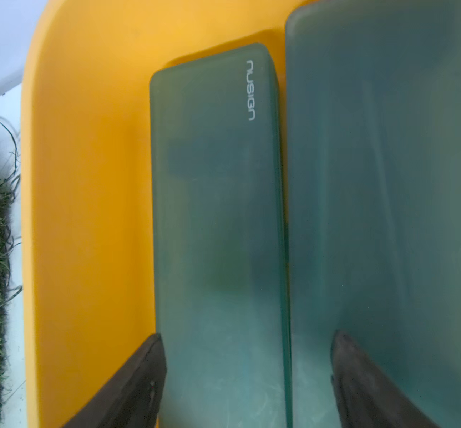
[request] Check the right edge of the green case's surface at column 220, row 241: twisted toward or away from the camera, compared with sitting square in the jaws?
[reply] Toward
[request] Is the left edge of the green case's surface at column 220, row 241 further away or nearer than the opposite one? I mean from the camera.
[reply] Further away
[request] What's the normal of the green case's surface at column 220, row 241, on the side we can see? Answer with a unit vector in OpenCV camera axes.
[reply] [-0.32, -0.05, -0.95]
